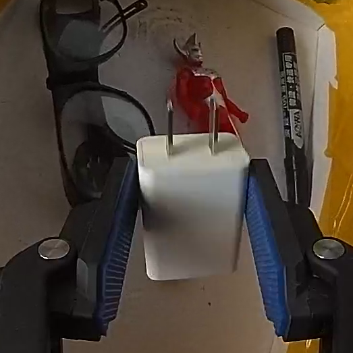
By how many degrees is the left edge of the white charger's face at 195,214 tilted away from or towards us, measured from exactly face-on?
5° towards
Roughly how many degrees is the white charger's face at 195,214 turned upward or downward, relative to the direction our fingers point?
6° down
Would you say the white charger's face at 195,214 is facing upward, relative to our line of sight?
no
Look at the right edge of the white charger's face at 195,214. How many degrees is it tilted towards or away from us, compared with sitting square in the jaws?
2° away
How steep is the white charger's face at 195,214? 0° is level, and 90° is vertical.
51°
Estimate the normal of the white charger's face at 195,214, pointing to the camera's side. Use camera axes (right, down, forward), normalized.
[0.03, 0.60, -0.80]
